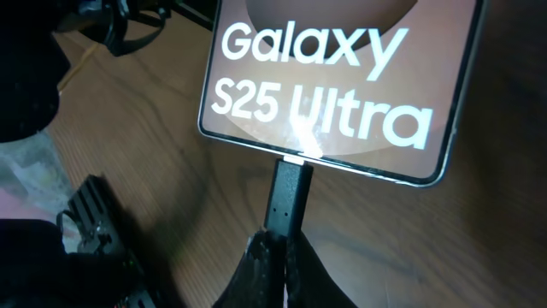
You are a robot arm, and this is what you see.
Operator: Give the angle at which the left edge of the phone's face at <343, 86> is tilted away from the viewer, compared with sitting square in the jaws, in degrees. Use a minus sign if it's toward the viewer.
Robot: 23
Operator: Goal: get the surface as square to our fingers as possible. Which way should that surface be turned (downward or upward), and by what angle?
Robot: turn it 25° downward
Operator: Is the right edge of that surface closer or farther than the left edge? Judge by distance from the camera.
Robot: closer
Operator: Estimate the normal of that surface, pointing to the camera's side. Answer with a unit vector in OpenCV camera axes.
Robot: (-0.38, 0.00, -0.92)
